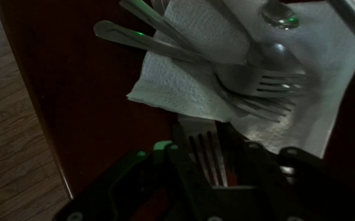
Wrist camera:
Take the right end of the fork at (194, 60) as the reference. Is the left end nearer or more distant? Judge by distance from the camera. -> More distant
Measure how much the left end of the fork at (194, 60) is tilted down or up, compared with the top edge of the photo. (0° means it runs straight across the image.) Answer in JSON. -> {"direction": "up", "degrees": 20}
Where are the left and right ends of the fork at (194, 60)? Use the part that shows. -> (95, 23) and (301, 98)
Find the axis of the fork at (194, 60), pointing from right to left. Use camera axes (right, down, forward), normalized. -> [-0.90, -0.39, 0.20]
